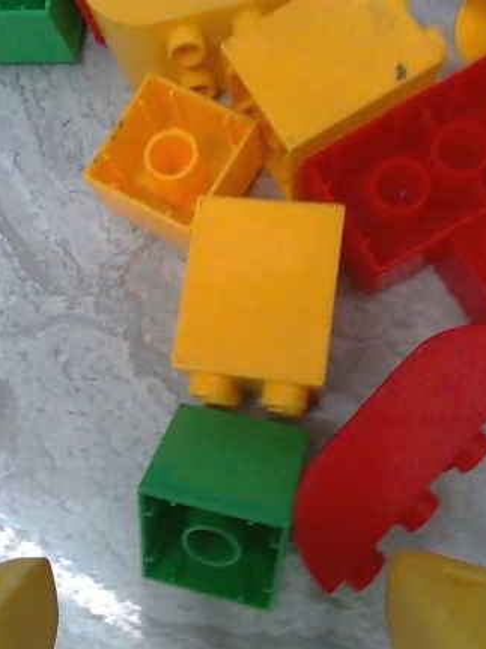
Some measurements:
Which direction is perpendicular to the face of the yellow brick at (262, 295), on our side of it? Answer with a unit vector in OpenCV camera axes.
[-0.11, -0.21, -0.97]
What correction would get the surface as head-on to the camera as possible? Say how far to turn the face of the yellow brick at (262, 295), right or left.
Turn it 4 degrees right.
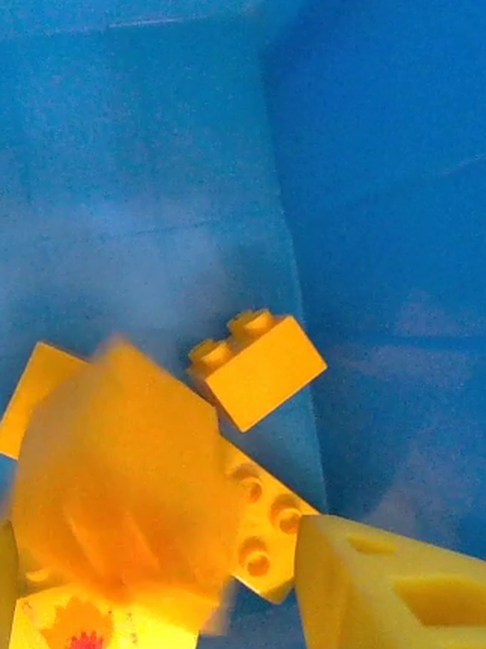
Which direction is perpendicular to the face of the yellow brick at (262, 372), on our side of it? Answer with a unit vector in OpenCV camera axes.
[0.26, 0.03, -0.96]
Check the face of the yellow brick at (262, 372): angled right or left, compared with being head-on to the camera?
Right.
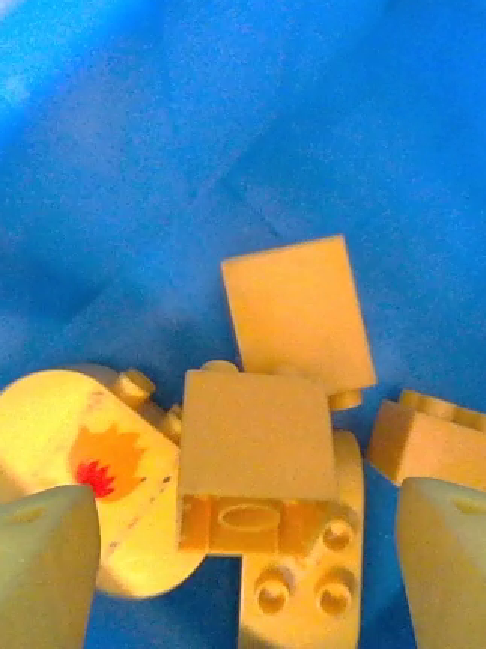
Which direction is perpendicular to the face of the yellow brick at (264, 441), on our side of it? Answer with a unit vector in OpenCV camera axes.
[0.07, -0.61, -0.79]
